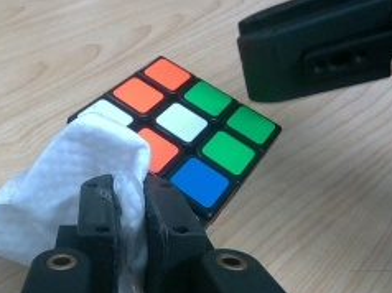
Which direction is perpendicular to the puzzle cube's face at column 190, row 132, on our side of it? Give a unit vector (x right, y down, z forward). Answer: x=0.29, y=-0.57, z=-0.77
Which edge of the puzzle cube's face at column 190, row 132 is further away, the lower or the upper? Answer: upper
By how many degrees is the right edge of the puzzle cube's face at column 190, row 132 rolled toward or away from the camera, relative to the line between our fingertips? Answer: 3° away
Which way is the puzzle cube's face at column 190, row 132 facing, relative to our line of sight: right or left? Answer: right
